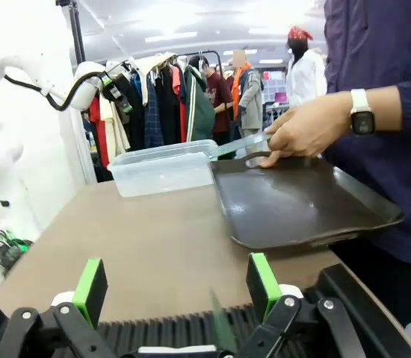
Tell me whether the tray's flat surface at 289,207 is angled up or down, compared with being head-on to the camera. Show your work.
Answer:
Normal (right, down, forward): x=-0.14, y=-0.93, z=-0.35
Result: up
